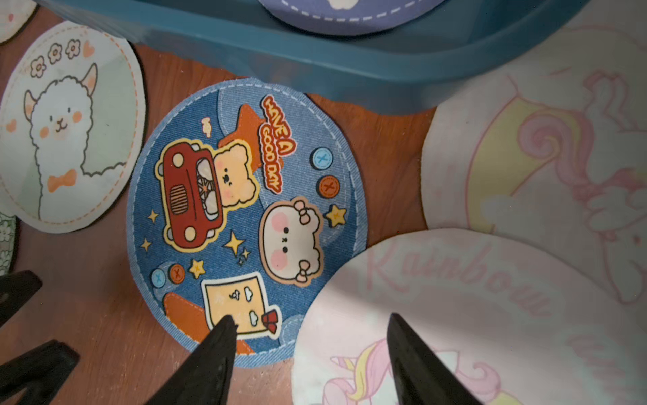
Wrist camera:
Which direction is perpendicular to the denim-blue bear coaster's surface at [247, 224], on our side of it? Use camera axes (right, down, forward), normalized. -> [-0.18, -0.02, -0.98]
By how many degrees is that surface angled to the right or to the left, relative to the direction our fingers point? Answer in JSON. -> {"direction": "left", "degrees": 14}
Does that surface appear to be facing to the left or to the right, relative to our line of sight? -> Left
